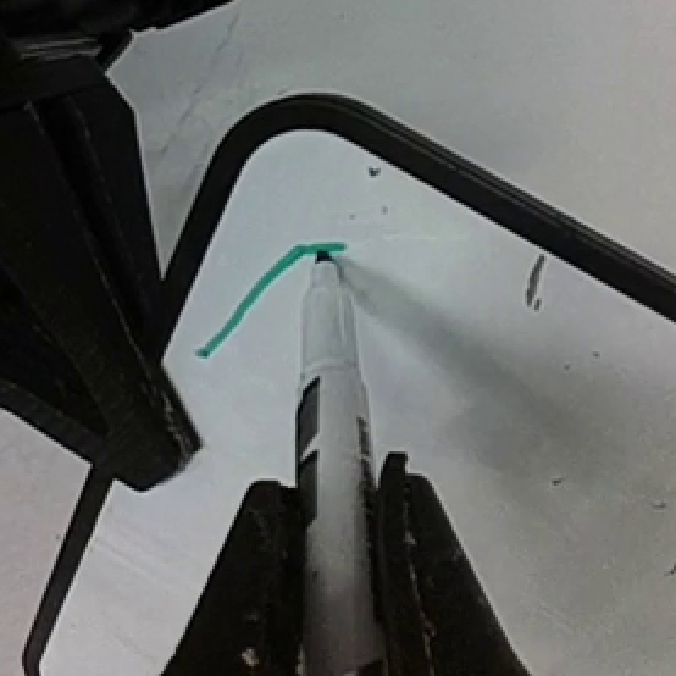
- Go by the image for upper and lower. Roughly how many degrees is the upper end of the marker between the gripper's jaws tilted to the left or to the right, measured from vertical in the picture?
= 3 deg left
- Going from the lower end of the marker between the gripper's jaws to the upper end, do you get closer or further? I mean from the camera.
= further
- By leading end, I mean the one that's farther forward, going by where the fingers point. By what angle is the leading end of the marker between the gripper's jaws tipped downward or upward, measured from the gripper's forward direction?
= 5 deg down
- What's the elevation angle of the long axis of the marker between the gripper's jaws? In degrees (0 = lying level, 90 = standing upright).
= 27 deg
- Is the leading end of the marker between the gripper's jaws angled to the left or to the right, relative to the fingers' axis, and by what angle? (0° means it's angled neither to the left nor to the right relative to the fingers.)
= 2 deg left
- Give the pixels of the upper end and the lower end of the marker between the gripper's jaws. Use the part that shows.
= (326, 262) and (344, 675)
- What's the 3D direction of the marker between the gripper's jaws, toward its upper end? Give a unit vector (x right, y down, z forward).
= (-0.03, -0.61, 0.79)
